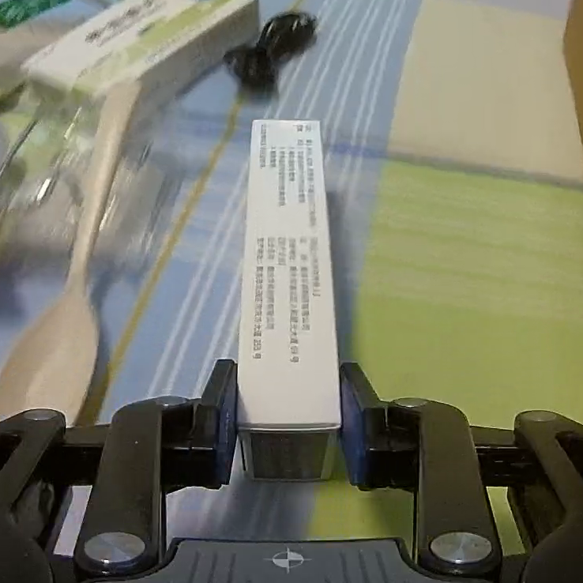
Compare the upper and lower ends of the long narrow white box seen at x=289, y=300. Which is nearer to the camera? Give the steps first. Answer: Ends: lower x=290, y=480; upper x=288, y=120
Axis, upper to lower (right, down, forward): (0.01, 0.77, -0.64)
Result: the lower end
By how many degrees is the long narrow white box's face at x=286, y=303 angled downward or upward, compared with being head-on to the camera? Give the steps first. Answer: Normal (right, down, forward): (-0.02, -0.64, -0.77)
Result: 39 degrees upward
